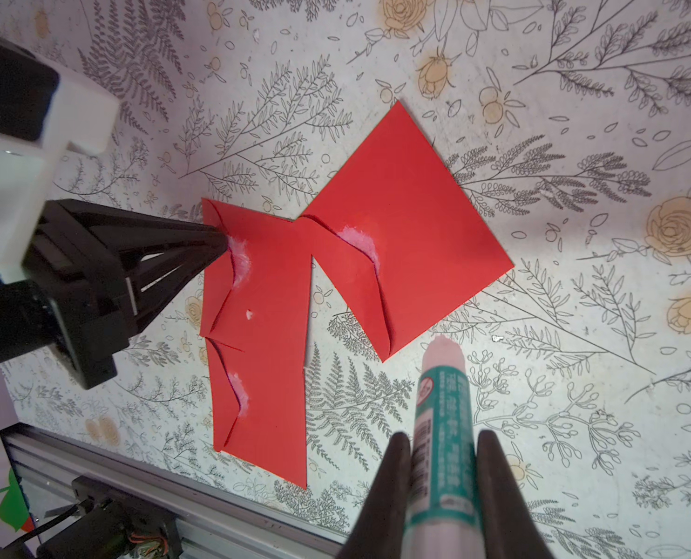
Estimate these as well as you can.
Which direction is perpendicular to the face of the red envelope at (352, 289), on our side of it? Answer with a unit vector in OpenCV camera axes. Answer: [-0.61, 0.21, -0.76]
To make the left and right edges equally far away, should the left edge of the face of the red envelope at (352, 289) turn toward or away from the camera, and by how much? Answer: Turn it 38° toward the camera.
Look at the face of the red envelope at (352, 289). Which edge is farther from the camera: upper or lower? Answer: Lower.
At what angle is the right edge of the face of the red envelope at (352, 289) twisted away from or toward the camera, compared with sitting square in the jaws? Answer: 21° toward.
